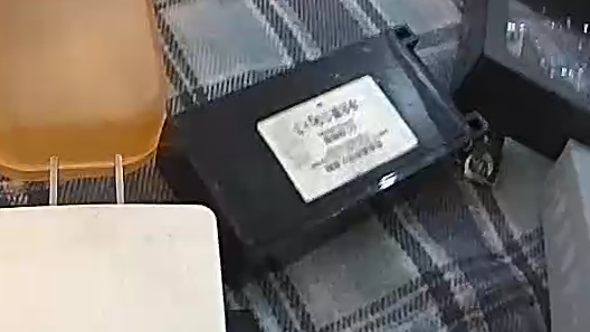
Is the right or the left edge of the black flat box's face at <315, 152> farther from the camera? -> The right edge
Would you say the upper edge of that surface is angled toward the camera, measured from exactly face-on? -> No
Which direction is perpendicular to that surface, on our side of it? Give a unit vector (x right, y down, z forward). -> [0.28, -0.47, -0.84]
